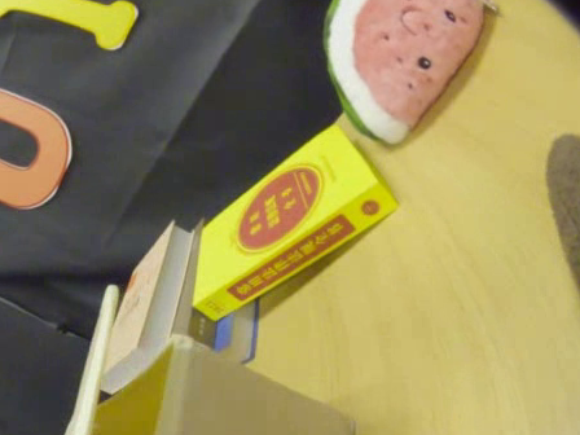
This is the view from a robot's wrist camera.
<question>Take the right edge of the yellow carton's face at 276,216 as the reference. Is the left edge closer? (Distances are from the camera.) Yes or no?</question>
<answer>no</answer>
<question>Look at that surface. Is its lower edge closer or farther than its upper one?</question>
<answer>closer</answer>
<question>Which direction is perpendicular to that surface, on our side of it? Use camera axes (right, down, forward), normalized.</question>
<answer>x=-0.62, y=-0.58, z=-0.52</answer>
